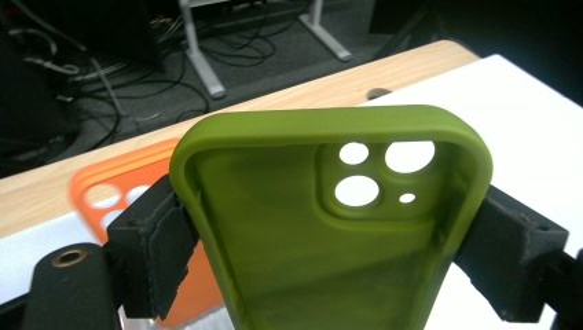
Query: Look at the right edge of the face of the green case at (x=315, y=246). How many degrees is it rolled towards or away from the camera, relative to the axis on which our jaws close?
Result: towards by 2 degrees
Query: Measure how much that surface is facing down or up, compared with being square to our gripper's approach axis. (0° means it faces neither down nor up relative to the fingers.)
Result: down by 13 degrees
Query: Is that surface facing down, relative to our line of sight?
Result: yes
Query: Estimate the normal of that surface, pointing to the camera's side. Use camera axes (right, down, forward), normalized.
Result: (-0.03, 0.51, -0.86)
